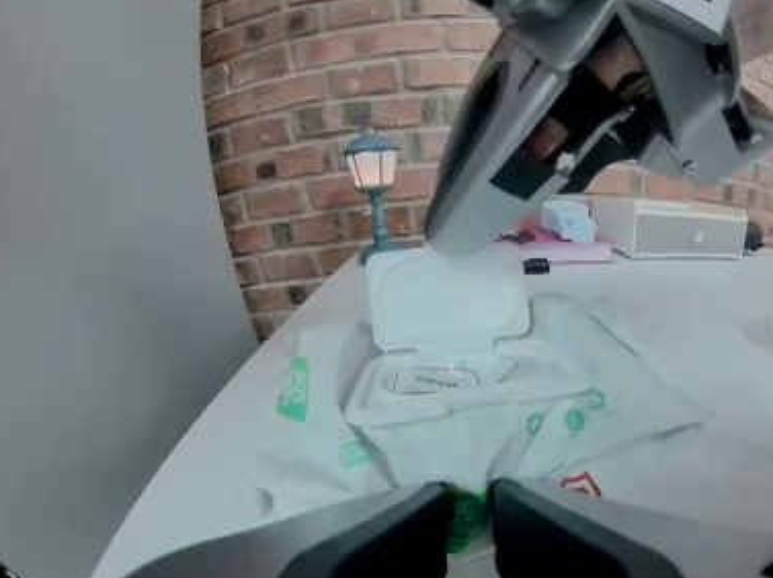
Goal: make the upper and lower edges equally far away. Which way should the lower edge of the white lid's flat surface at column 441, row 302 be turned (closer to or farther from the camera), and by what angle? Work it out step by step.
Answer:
Normal (right, down, forward): x=-0.26, y=-0.04, z=-0.97
Result: 0 deg.
